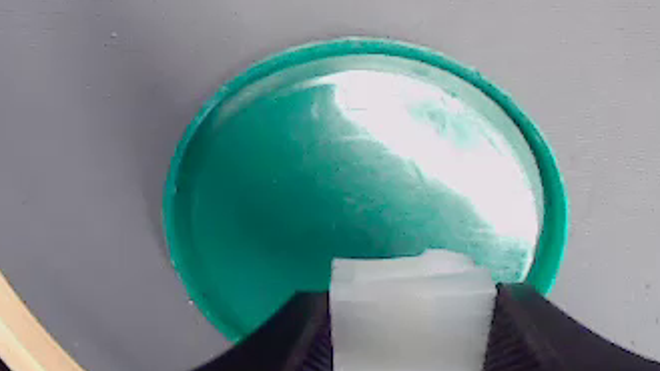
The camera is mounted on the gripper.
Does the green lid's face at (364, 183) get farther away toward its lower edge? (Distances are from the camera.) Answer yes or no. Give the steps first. Normal (right, down, forward): (-0.06, 0.24, -0.97)
Result: Yes
